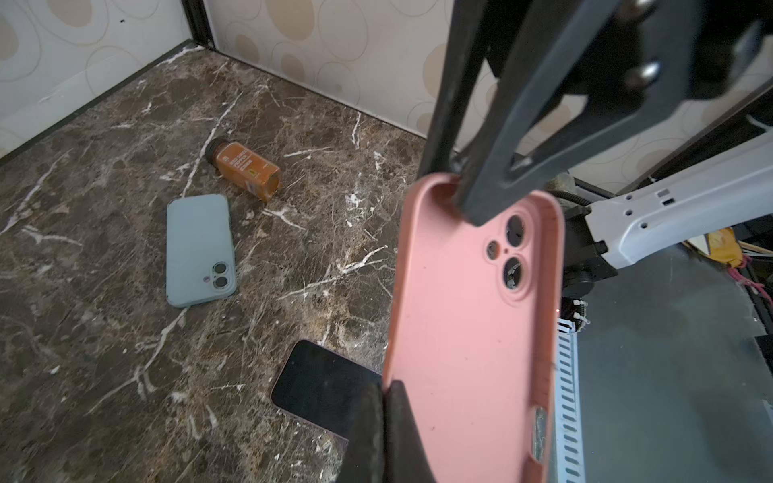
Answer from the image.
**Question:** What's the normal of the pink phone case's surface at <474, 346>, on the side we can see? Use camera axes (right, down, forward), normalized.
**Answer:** [0.37, 0.02, -0.93]

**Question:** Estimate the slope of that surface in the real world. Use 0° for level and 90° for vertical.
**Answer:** 32°.

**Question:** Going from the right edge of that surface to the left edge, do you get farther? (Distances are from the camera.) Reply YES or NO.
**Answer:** NO

